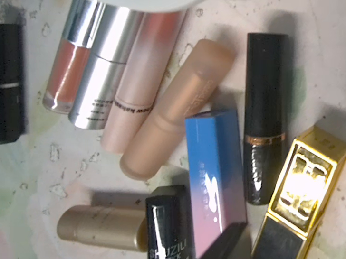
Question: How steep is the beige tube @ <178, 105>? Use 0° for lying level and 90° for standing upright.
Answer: 1°

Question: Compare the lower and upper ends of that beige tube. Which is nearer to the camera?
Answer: The upper end

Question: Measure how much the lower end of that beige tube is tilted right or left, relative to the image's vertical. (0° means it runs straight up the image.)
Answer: Left by 33°

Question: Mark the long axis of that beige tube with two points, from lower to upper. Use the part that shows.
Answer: <130, 178> and <219, 42>

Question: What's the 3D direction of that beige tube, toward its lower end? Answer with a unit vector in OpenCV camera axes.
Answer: (-0.42, 0.68, 0.60)

